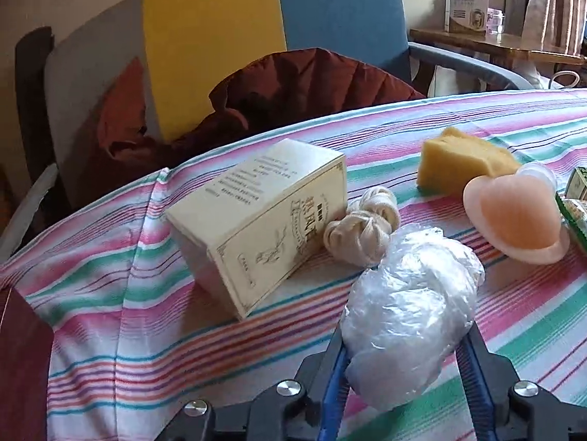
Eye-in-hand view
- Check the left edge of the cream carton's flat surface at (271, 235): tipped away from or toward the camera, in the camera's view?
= Toward
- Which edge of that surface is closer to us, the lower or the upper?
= Upper
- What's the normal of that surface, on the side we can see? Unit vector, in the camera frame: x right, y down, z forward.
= [0.69, 0.31, -0.66]
